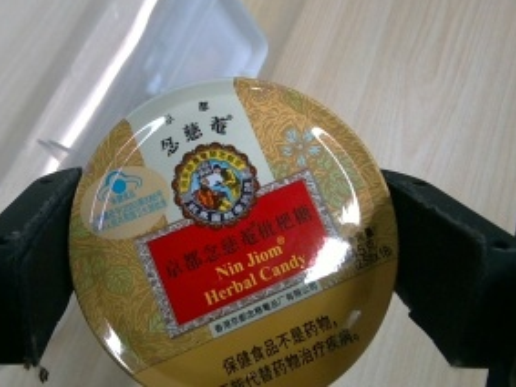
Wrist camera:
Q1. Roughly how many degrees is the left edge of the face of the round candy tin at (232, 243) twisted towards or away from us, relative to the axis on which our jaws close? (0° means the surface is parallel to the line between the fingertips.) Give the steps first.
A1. Normal (right, down, forward): (0.21, -0.08, -0.97)
Line between the fingertips: (0.99, 0.00, 0.17)
Result: 3 degrees towards us

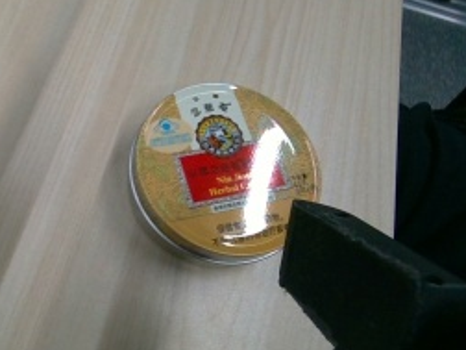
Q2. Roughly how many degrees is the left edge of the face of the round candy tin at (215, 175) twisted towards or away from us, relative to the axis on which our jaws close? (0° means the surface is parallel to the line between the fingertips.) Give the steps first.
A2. Normal (right, down, forward): (0.36, -0.38, -0.85)
Line between the fingertips: (0.95, 0.01, 0.33)
Result: 3 degrees towards us

